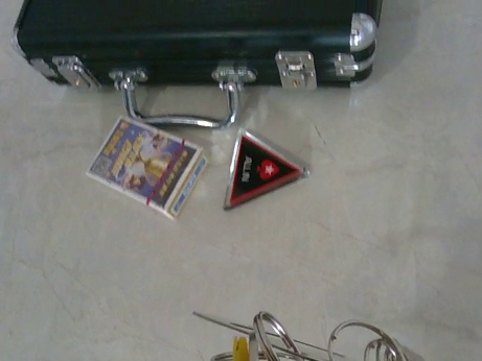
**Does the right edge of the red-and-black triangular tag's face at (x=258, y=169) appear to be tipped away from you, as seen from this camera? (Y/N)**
N

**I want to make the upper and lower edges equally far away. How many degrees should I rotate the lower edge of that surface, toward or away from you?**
Turn it 27° away from me.

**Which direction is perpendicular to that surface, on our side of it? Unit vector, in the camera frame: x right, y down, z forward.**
x=-0.25, y=-0.42, z=-0.88

